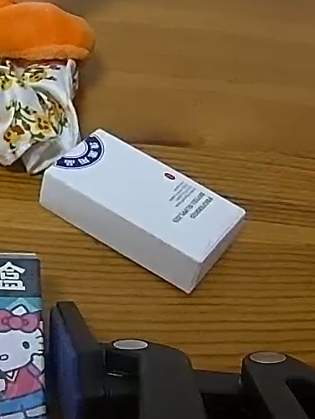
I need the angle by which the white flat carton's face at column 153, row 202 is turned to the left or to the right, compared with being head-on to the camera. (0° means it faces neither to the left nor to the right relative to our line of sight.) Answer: To the right by 13°
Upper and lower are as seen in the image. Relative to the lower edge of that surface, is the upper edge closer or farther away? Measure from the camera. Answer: Farther away
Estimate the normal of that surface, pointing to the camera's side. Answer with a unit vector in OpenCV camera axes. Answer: (0.16, -0.69, -0.70)
